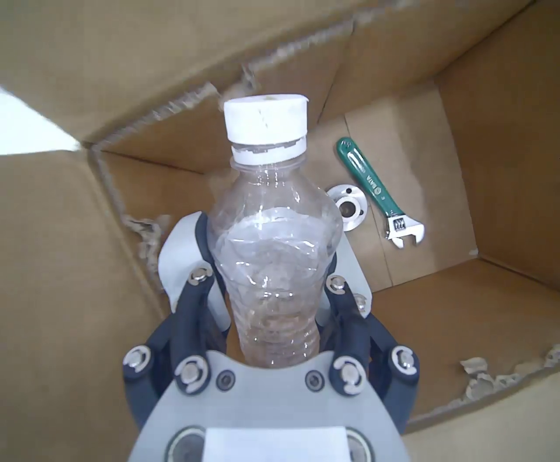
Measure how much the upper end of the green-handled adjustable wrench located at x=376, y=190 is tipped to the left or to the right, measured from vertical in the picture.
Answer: 35° to the left
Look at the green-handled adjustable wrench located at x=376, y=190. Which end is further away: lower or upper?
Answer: the lower end
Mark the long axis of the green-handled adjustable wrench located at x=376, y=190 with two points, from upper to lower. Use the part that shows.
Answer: x=339, y=139 and x=414, y=245
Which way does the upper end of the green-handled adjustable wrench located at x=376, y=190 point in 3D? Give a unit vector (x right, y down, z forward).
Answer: [-0.62, -0.78, -0.10]
